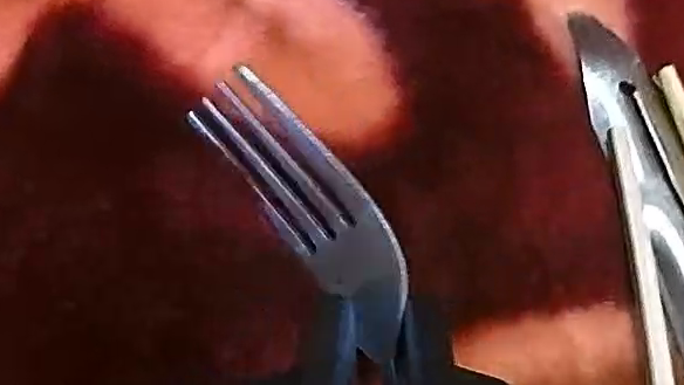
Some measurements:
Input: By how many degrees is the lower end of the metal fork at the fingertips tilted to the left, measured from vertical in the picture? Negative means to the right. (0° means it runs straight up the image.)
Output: -37
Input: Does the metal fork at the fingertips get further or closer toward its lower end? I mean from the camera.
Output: Closer.
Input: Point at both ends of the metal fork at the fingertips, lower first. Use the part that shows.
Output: [418, 340] and [220, 78]
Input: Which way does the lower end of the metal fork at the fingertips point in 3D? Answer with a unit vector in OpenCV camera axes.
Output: [0.58, 0.75, -0.32]
